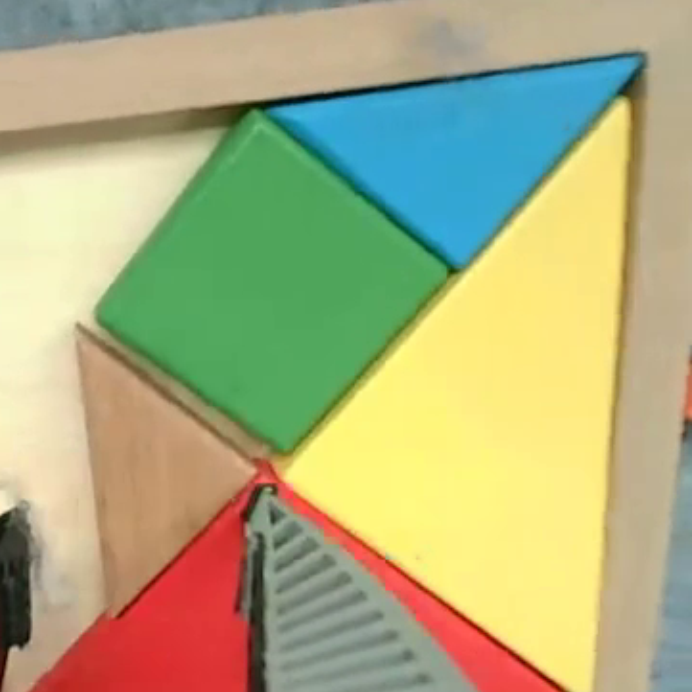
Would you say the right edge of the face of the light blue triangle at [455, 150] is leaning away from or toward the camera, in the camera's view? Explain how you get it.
Normal (right, down, forward): (0.29, 0.24, -0.93)
Result: Away from the camera.
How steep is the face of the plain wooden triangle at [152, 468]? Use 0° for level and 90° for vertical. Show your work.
Normal (right, down, forward): (0.25, 0.29, -0.92)
Up: (0.23, 0.26, -0.94)
Result: 2°.
